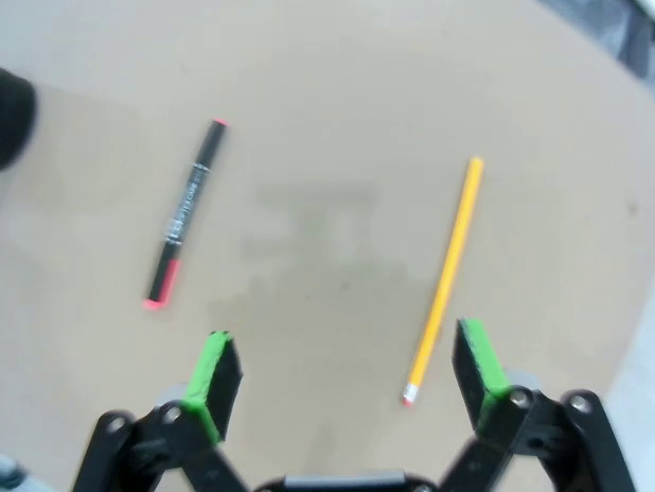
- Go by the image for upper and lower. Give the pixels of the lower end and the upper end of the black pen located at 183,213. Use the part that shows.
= 153,310 and 220,119
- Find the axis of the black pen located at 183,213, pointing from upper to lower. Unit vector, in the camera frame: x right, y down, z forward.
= x=-0.35, y=0.94, z=0.02
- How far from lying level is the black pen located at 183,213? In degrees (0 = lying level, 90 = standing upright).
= 0°.
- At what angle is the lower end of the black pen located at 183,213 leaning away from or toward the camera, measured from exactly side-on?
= Away by 5°.
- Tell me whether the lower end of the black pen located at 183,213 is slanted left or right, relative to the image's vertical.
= Left.
